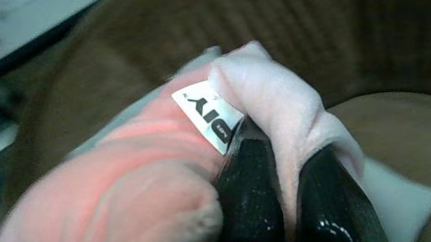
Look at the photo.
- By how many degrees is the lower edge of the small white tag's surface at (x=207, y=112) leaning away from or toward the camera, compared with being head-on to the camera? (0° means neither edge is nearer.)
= 32 degrees toward the camera
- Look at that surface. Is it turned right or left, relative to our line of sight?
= left
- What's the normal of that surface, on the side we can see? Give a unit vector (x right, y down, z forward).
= x=-0.32, y=-0.47, z=-0.82
